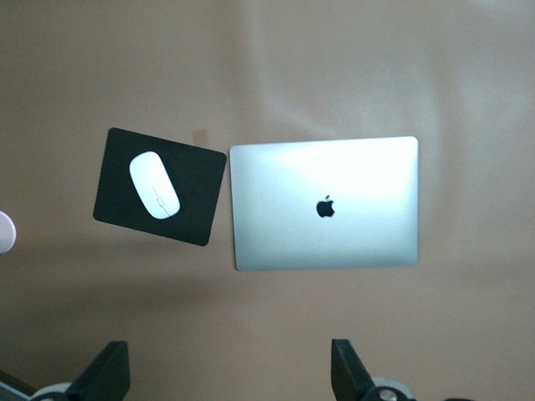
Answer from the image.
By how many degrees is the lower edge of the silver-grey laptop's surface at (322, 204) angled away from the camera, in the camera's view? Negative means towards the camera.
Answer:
4
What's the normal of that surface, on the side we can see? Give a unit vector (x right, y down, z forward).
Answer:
x=-0.01, y=0.06, z=-1.00
